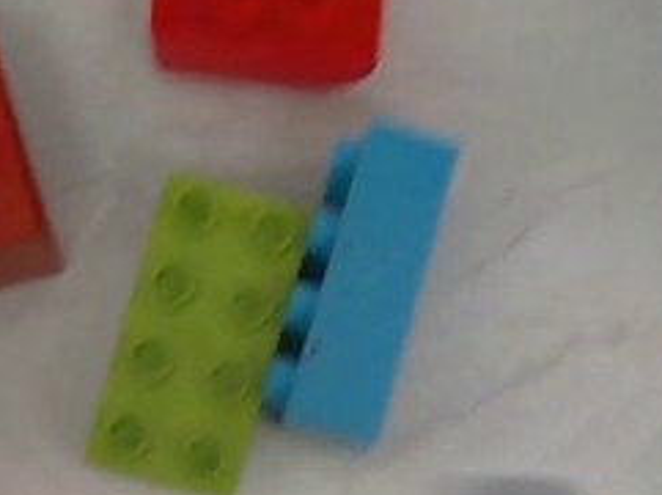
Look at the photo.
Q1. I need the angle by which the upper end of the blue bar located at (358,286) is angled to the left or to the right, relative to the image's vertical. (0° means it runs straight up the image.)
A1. 17° to the right

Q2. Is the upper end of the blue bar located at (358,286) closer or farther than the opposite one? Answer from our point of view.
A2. farther

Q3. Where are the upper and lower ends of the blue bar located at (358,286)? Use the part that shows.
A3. (406,129) and (312,436)

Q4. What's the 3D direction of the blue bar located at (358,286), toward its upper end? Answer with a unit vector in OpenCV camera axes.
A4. (0.29, -0.92, 0.26)

